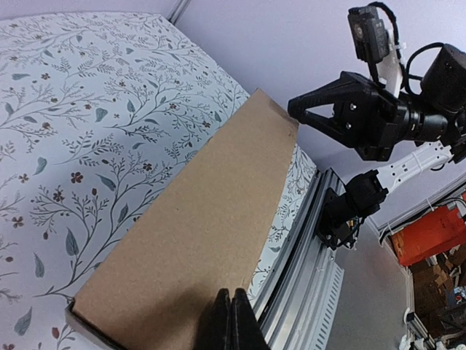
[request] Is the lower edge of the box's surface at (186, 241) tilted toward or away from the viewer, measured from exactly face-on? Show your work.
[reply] Normal (right, down, forward): (0.53, -0.58, -0.62)
Result: toward
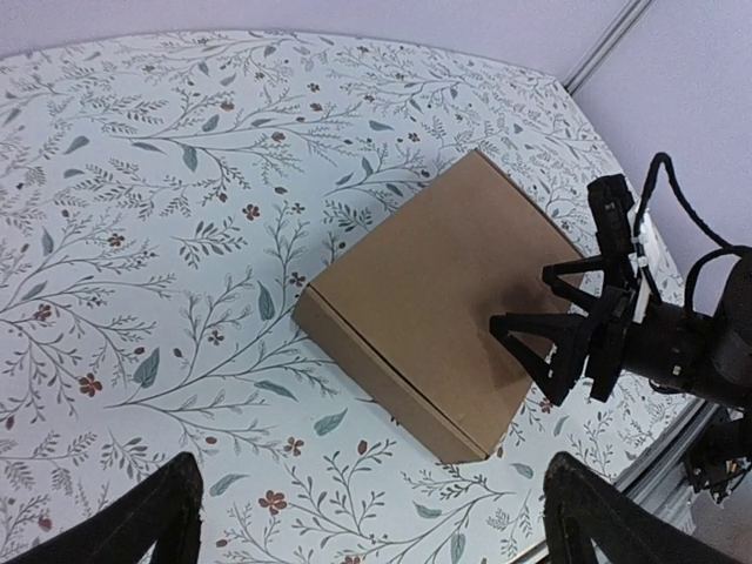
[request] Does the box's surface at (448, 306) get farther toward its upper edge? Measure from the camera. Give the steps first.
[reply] Normal (right, down, forward): (0.34, -0.42, -0.84)
Result: yes
